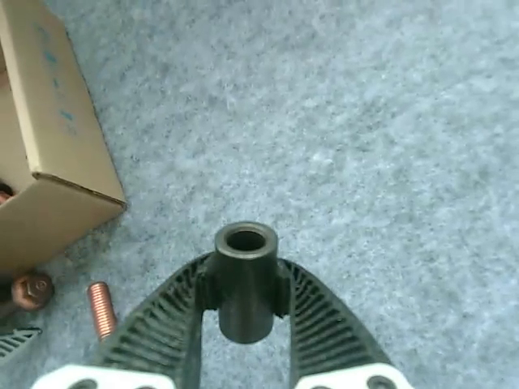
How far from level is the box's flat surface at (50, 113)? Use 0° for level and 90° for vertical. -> 88 degrees
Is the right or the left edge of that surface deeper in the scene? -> The right edge
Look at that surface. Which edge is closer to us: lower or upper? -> The lower edge
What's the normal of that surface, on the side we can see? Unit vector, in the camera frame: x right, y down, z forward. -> x=0.85, y=-0.50, z=-0.16
